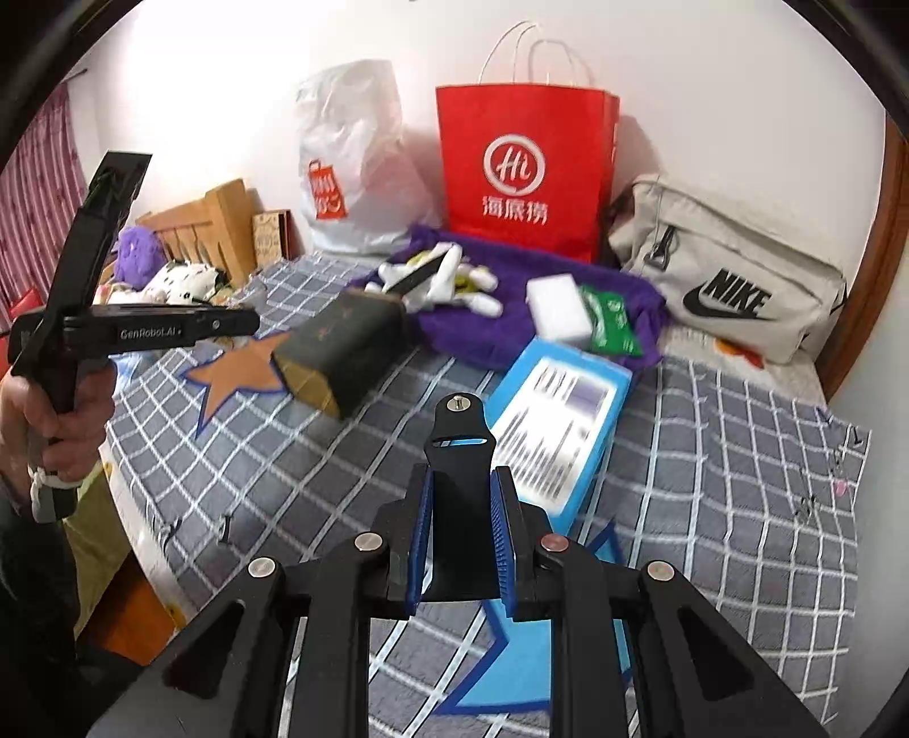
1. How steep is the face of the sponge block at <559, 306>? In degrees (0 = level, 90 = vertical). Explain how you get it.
Normal (right, down, forward): (-0.29, -0.52, -0.81)
Up: (-0.05, -0.72, -0.69)
Result: 19°.
